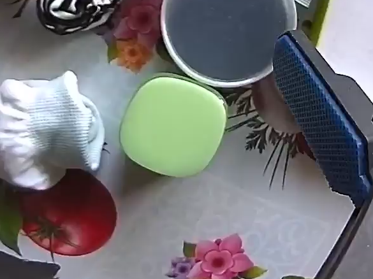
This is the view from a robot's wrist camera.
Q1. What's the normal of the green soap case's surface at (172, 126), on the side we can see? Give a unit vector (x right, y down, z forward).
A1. (0.01, 0.10, -0.99)

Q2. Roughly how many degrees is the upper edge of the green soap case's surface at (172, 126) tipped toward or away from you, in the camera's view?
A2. toward me by 4 deg

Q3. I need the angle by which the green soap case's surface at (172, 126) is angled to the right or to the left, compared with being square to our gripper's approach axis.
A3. to the left by 12 deg

